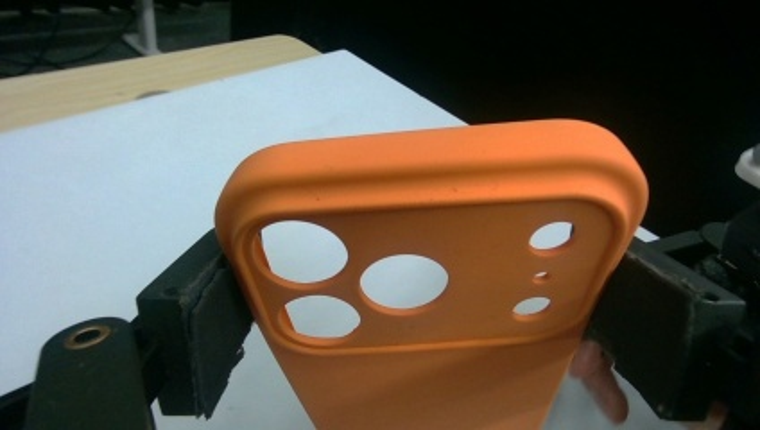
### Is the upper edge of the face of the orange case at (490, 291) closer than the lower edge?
Yep

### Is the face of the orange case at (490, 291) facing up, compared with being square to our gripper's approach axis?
Nope

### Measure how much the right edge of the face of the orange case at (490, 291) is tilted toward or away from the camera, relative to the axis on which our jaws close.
0 degrees

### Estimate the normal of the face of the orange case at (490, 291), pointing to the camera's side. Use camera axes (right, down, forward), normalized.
x=0.00, y=0.62, z=-0.78

